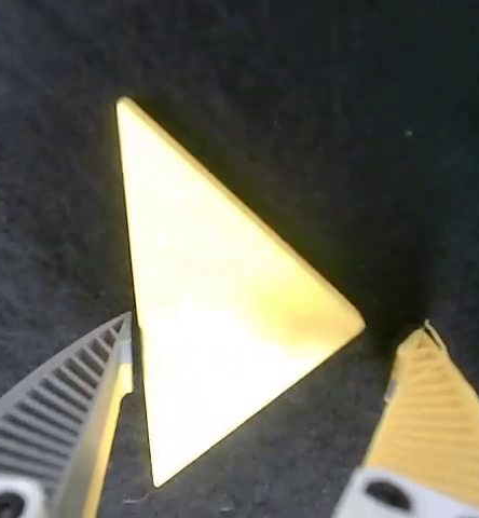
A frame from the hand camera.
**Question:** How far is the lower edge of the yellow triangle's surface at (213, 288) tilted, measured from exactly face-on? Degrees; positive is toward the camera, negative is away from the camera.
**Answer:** -26

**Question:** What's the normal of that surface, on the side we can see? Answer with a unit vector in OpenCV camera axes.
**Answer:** x=0.01, y=0.38, z=-0.92

